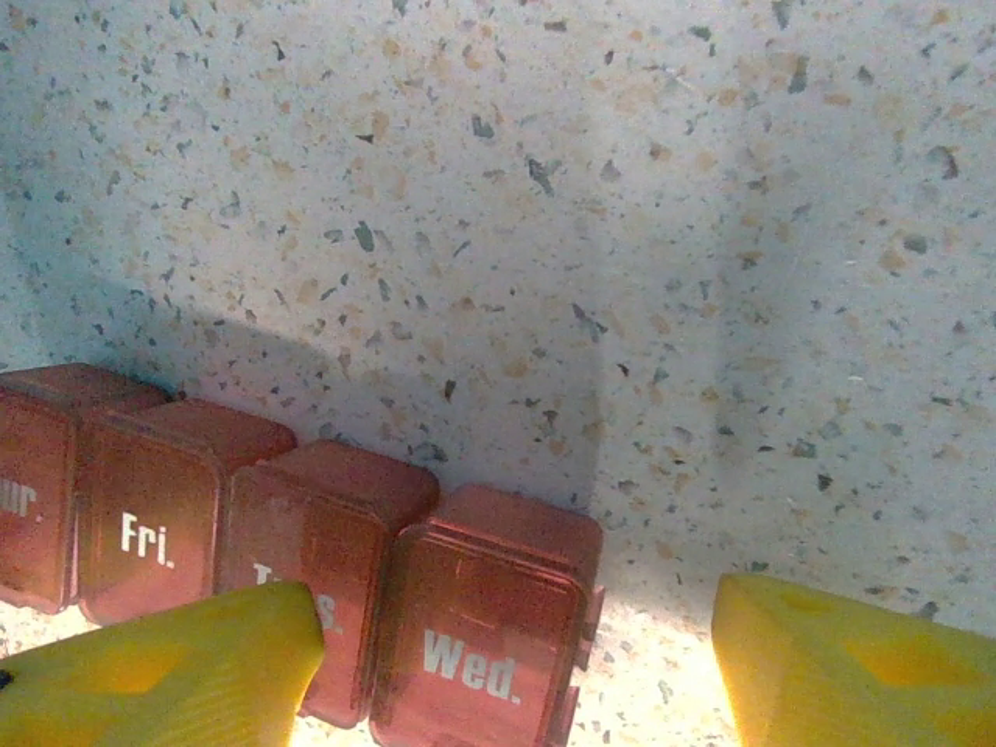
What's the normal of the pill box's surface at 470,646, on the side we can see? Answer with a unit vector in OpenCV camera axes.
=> [-0.30, 0.15, -0.94]
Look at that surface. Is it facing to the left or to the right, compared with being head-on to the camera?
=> left
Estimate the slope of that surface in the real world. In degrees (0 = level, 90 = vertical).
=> 1°
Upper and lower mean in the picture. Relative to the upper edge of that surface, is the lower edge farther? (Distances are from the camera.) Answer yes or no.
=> yes
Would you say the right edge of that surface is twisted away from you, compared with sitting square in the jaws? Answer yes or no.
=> no
